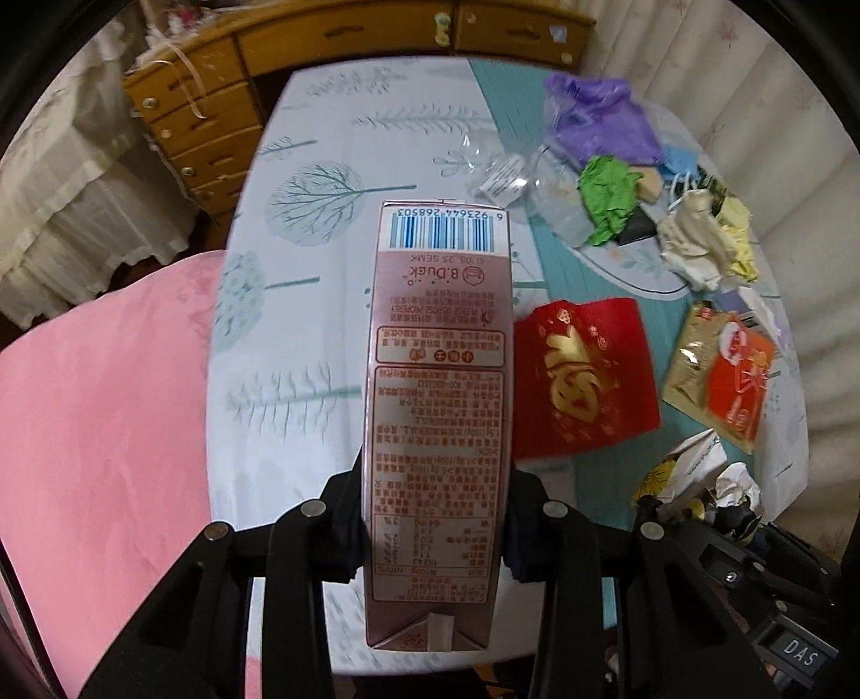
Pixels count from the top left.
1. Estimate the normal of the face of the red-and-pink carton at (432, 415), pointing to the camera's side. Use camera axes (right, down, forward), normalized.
x=-0.06, y=-0.15, z=-0.99
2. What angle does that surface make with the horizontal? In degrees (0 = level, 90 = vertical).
11°
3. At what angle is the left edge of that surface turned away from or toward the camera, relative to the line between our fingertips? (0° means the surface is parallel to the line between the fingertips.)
Away from the camera by 5°
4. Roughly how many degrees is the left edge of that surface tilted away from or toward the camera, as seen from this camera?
Away from the camera by 3°
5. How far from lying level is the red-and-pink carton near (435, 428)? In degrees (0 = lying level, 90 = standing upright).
9°
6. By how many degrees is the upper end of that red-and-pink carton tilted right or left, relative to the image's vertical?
Right by 3°
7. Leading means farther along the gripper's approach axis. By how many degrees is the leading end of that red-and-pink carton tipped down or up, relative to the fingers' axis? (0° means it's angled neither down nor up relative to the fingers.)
Up by 69°
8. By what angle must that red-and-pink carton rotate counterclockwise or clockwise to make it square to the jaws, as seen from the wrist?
Turn it counterclockwise by 3°
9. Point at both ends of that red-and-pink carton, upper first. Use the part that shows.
(446, 201) and (419, 652)
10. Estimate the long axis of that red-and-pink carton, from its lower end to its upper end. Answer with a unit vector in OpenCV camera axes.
x=0.06, y=-0.99, z=0.14
